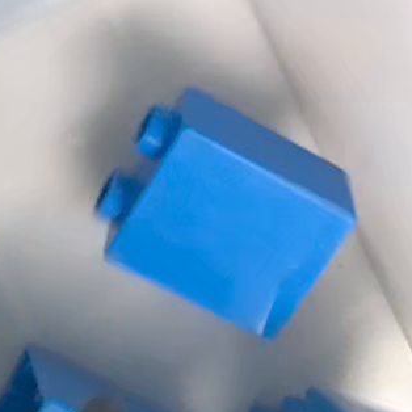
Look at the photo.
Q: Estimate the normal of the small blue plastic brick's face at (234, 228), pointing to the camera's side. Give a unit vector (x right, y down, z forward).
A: x=0.13, y=0.42, z=-0.90
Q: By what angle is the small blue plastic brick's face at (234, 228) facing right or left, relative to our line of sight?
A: 10° right
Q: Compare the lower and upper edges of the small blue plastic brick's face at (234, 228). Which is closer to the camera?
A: the upper edge
